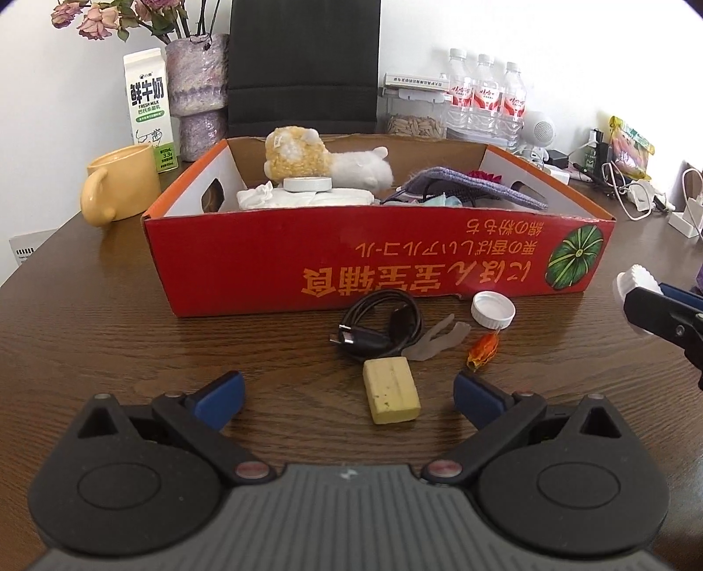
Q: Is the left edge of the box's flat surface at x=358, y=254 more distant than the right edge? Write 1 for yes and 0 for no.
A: 0
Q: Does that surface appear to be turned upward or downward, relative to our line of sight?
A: Down.
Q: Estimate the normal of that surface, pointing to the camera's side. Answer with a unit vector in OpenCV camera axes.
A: x=0.14, y=0.62, z=-0.77
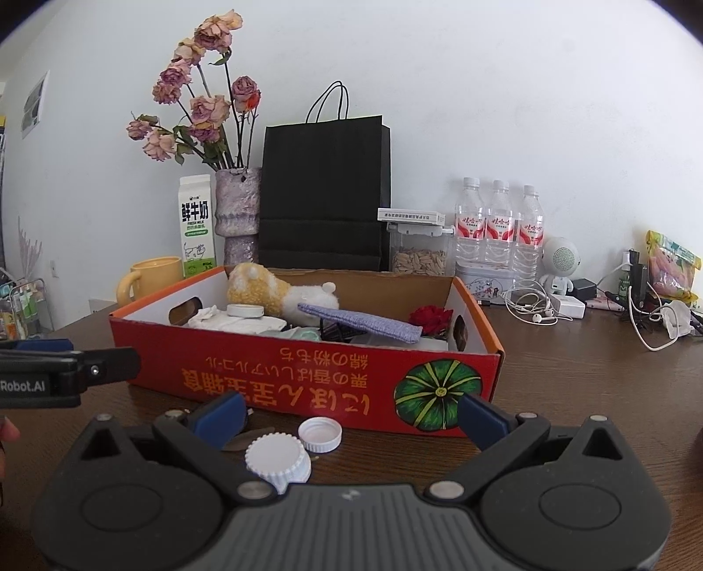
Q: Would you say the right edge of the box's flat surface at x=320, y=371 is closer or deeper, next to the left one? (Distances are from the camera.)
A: Closer.
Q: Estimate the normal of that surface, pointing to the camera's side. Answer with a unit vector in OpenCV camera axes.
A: x=-0.16, y=0.28, z=-0.95
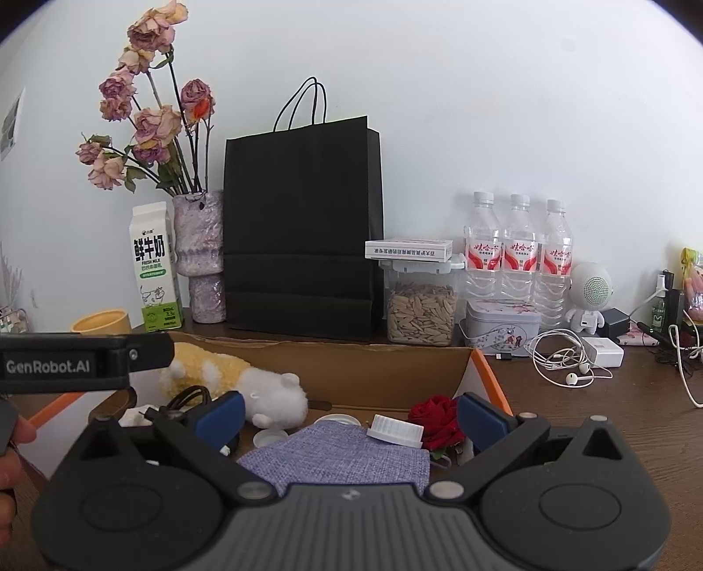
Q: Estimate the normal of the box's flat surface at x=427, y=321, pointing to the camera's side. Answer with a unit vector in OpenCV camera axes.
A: x=-0.24, y=0.21, z=-0.95
